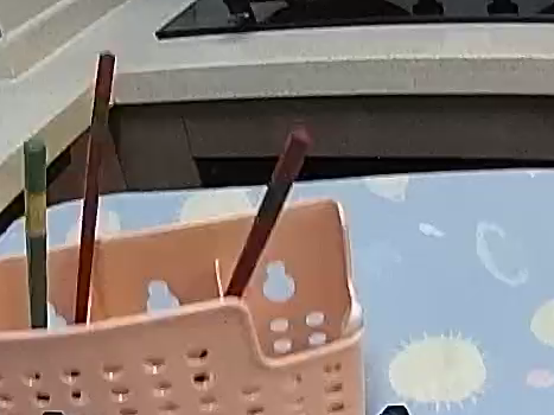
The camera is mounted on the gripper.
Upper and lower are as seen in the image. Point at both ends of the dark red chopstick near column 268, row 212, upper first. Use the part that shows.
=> column 305, row 126 and column 232, row 298
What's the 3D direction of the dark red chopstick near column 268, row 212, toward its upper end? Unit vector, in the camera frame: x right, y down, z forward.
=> (0.34, -0.78, -0.53)
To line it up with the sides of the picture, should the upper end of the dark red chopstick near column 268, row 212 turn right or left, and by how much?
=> Turn it left by 23 degrees
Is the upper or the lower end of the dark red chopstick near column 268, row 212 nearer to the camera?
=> The upper end
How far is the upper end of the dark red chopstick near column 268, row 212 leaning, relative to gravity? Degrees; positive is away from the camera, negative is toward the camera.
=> -6
